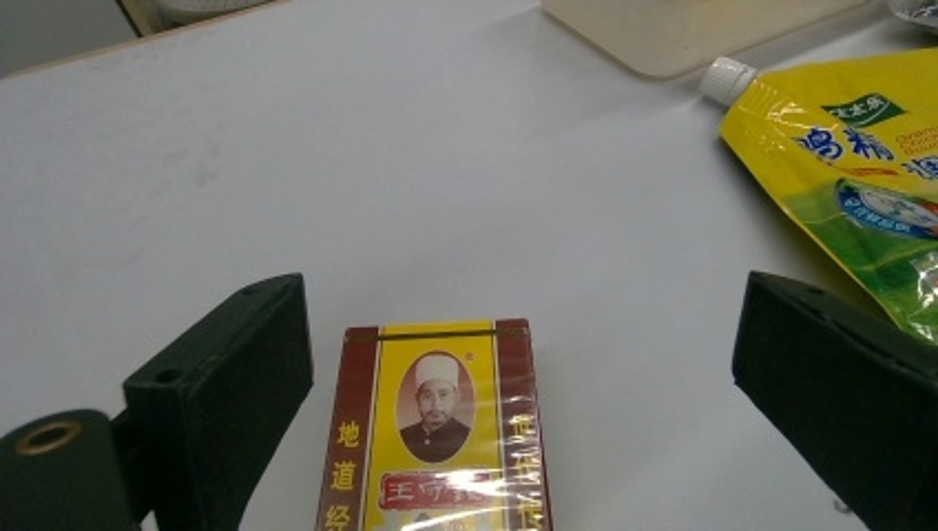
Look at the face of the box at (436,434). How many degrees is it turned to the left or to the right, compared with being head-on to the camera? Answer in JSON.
{"direction": "left", "degrees": 6}
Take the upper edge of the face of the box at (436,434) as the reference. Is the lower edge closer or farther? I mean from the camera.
Closer.
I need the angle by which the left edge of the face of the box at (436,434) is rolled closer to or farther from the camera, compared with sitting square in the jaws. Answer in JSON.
{"direction": "farther", "degrees": 3}
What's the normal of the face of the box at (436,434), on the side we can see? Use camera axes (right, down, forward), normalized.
(-0.05, -0.64, -0.77)
